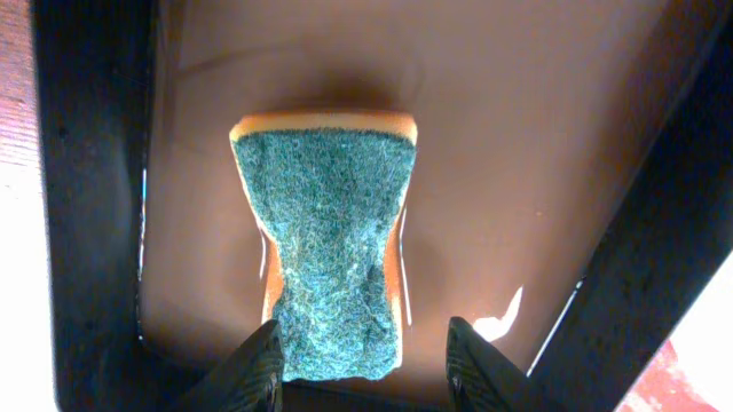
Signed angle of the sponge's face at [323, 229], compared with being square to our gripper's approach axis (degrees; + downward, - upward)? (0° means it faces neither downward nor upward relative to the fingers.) -5
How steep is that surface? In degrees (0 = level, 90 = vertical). 1 degree
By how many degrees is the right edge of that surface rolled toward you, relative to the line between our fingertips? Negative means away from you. -2
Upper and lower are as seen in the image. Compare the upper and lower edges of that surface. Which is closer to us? The upper edge
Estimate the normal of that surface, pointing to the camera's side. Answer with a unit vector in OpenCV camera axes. [0.04, 0.36, -0.93]
